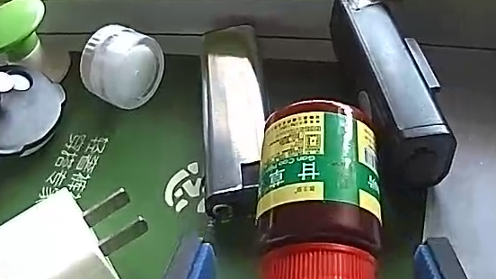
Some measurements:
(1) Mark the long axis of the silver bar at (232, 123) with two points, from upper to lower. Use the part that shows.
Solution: (227, 26) and (238, 220)
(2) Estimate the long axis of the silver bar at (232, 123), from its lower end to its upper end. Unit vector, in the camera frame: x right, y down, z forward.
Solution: (-0.06, -0.76, 0.64)
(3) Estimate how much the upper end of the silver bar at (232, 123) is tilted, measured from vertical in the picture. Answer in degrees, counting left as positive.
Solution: 3
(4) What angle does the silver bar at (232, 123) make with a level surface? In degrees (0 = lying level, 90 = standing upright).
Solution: 0 degrees.
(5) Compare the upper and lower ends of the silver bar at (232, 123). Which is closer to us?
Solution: Lower.
